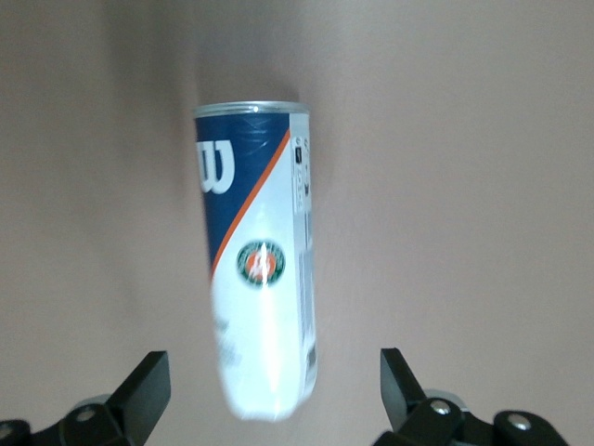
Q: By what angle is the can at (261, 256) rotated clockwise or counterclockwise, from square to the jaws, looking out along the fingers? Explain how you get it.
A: Ends: lower (272, 420); upper (251, 102)
Axis, upper to lower (right, down, forward): [0.05, 0.98, 0.19]
Fingers: [0.00, -0.11, 0.99]
Result: 2 deg counterclockwise.
